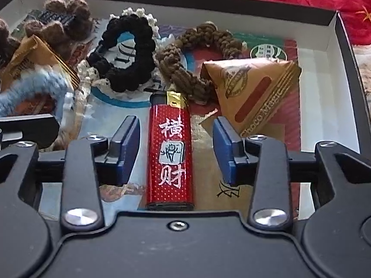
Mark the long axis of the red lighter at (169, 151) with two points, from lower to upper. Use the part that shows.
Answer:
(172, 210) and (167, 91)
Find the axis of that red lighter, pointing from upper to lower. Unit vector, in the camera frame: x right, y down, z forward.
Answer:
x=0.07, y=0.80, z=-0.60
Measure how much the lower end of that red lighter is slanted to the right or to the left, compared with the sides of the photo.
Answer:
To the right by 2 degrees
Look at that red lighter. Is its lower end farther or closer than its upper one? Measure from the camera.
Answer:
Closer
